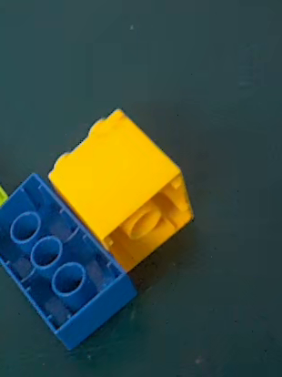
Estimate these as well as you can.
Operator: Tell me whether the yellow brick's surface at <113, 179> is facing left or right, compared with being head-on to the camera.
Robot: Left.
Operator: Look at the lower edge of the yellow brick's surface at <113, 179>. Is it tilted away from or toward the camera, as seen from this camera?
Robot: Toward.
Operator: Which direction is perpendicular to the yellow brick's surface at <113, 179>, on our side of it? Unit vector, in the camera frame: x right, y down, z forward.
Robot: (-0.26, -0.50, -0.83)
